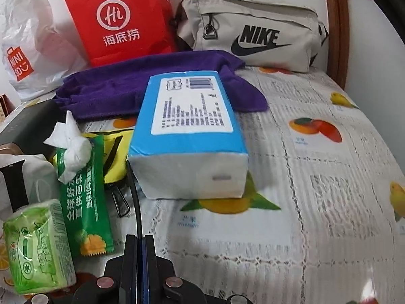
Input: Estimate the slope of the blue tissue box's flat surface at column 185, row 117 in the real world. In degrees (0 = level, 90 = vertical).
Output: 2°
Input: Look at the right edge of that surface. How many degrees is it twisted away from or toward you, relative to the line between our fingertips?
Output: toward me by 14°
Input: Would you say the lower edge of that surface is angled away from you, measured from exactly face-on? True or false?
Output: false
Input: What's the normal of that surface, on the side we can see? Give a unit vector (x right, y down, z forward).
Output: x=-0.01, y=-0.73, z=-0.68
